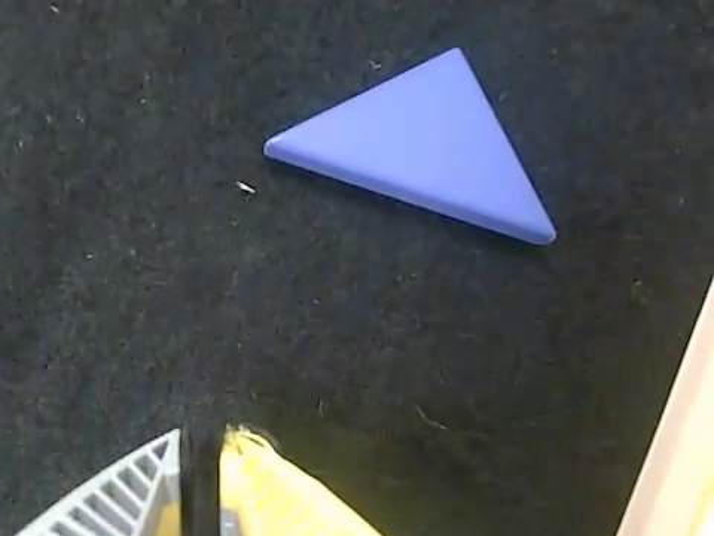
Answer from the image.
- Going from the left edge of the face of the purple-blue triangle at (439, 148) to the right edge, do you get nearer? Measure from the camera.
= no
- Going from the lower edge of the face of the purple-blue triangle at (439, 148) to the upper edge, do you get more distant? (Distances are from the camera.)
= yes
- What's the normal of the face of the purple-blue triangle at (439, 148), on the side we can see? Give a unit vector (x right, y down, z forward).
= x=0.24, y=-0.11, z=-0.96
